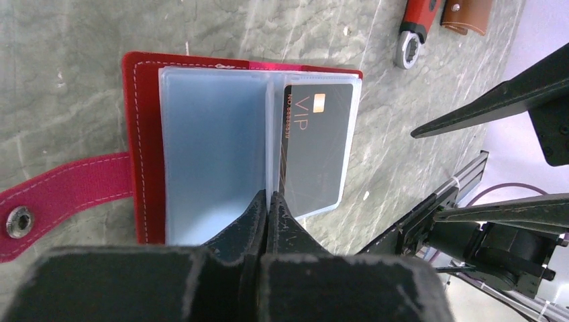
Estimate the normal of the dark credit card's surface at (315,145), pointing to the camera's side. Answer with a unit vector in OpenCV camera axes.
(0.37, 0.33, -0.87)
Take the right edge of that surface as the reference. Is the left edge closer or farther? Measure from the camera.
closer
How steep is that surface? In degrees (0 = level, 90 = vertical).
21°
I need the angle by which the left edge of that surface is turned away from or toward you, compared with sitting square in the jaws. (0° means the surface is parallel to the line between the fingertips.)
22° toward
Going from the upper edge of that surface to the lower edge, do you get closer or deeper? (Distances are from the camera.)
deeper
